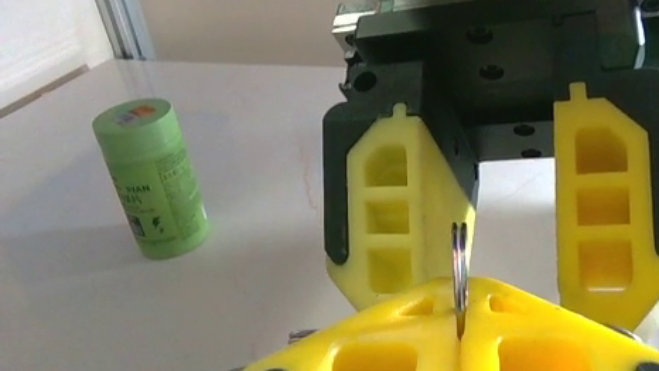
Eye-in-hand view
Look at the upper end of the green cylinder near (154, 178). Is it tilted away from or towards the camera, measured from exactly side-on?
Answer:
Towards
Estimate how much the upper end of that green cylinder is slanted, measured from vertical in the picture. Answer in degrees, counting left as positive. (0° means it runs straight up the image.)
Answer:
18
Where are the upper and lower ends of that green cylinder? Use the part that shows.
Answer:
(128, 101) and (179, 254)
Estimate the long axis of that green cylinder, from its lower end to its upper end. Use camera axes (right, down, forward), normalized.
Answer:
(-0.15, -0.83, -0.54)
